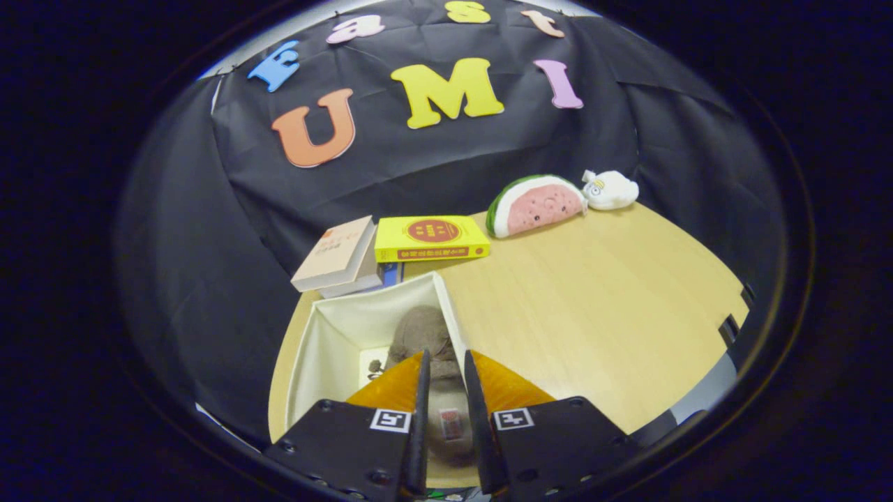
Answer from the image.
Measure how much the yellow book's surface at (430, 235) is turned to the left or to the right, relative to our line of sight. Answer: to the right by 4°
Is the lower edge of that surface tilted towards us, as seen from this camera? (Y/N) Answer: Y
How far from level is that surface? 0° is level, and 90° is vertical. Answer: 17°
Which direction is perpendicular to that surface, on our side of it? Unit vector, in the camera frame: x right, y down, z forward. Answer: (0.07, -0.81, -0.59)
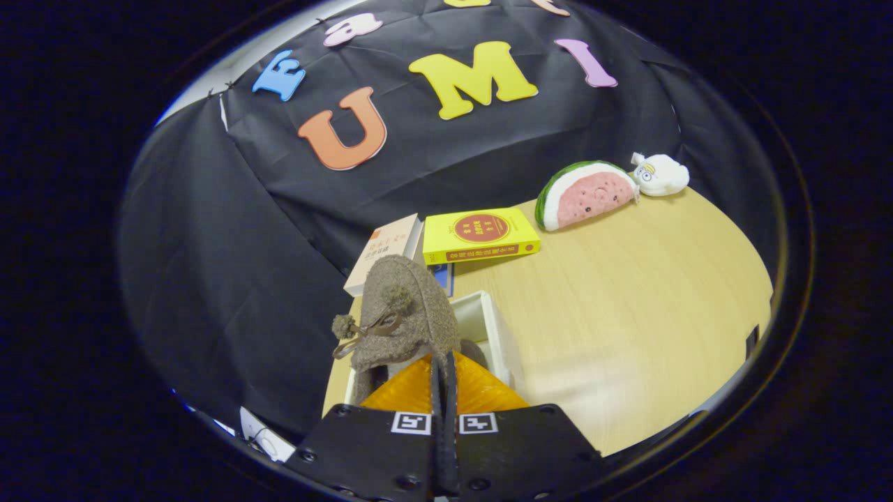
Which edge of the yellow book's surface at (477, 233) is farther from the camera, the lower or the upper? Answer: the upper edge
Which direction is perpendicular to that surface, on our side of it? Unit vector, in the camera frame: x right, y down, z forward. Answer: (-0.12, -0.74, -0.66)
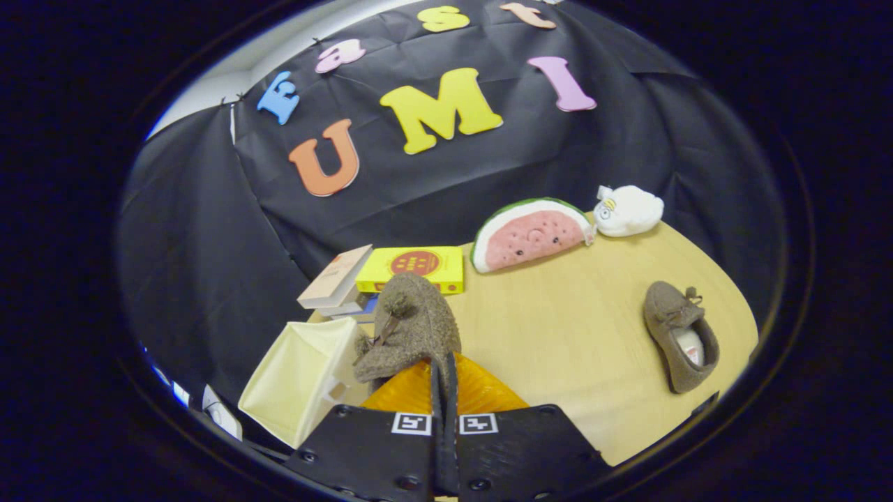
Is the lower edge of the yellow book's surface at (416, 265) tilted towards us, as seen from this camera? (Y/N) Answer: Y
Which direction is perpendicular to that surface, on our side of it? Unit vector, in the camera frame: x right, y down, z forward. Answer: (-0.06, -0.84, -0.55)
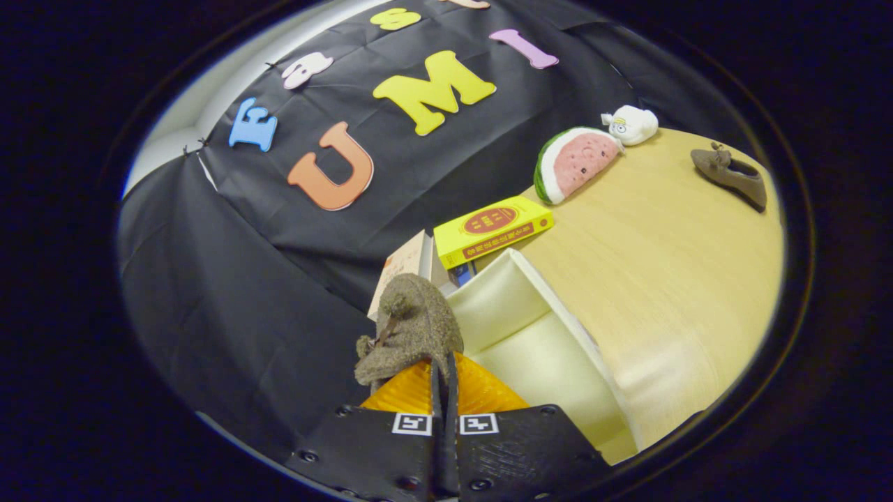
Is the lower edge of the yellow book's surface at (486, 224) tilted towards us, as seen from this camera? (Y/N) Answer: Y
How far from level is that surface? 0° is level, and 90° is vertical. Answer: 14°
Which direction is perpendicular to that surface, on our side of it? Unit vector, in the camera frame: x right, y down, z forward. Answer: (-0.40, -0.78, -0.49)
